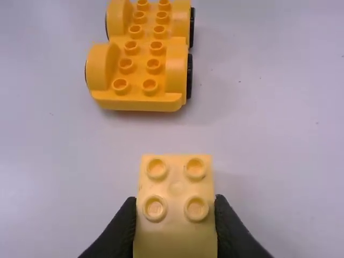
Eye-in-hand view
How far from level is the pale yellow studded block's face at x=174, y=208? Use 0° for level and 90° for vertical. 3°.
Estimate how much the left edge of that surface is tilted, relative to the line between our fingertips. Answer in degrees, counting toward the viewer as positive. -2
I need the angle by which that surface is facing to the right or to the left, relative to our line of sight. To the left by 2°.
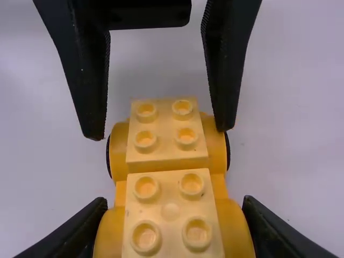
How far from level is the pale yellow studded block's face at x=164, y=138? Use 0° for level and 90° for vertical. 3°.
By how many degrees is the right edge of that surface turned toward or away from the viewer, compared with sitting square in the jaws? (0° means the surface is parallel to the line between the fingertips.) 0°.
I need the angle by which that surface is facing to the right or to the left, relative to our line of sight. To the left by 3°.
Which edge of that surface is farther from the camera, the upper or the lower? The upper edge.
